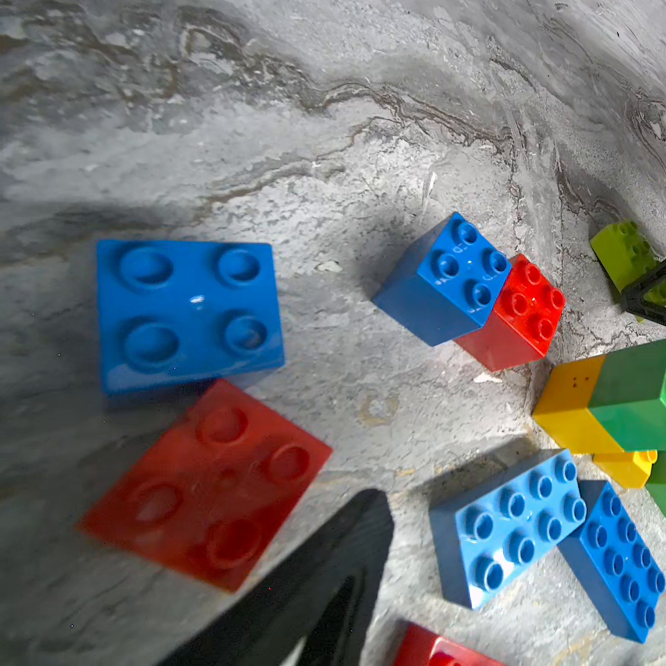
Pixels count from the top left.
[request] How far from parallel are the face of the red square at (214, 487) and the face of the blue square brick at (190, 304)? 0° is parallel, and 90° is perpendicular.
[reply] 5 deg
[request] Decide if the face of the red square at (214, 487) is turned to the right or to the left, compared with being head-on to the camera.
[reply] to the right
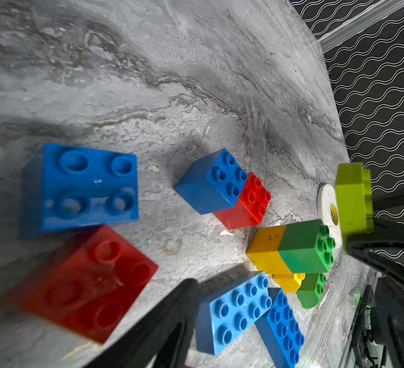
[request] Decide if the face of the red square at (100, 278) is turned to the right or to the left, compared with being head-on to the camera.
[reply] to the right
